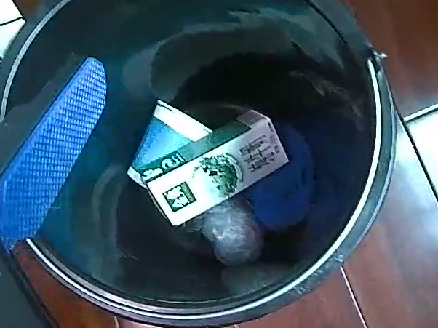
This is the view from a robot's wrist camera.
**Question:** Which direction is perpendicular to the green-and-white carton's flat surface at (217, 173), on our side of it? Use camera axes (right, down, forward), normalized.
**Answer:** [0.35, 0.34, -0.88]

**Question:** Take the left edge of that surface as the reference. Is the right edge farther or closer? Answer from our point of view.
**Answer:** farther

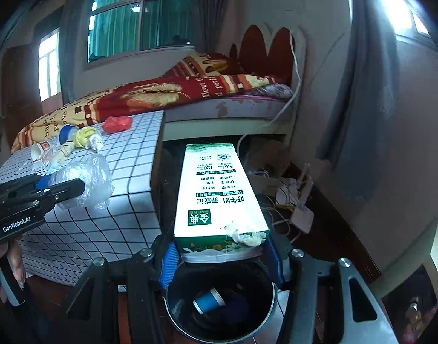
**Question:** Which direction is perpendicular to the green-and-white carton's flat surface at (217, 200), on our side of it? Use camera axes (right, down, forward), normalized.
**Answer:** [-0.02, -0.84, -0.55]

